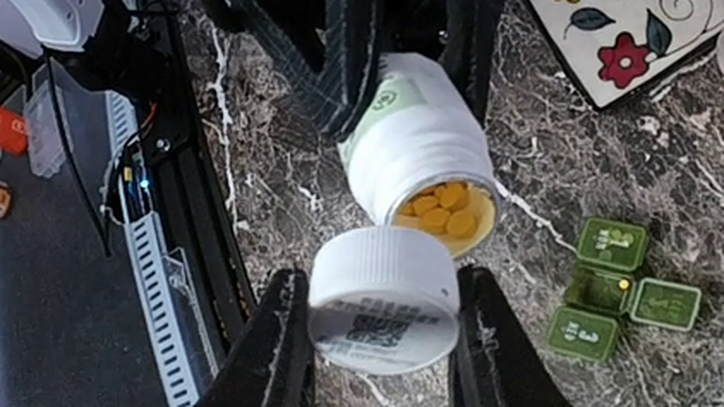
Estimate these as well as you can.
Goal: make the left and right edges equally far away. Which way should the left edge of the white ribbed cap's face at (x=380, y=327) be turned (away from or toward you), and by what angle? 0 degrees.
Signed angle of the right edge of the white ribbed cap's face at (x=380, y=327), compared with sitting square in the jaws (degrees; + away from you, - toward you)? 0
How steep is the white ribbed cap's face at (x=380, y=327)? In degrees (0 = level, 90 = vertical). 58 degrees.
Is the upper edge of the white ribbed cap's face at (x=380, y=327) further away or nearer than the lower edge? Nearer.
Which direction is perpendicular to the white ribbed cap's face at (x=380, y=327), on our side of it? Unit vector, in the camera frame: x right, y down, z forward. [-0.03, 0.65, -0.76]
